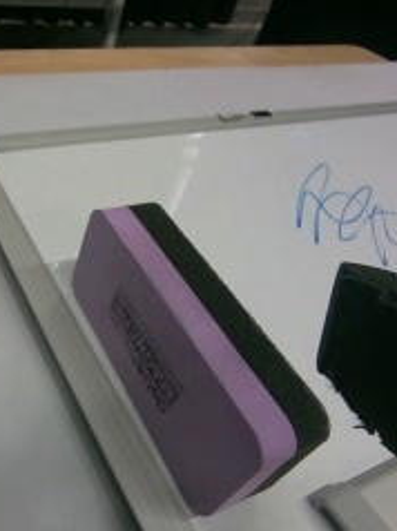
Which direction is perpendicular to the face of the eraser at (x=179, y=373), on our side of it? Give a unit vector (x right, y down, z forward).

x=-0.75, y=0.12, z=-0.65

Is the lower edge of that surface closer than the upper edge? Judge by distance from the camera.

No.

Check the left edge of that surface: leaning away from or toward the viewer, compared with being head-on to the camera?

Away from the viewer.

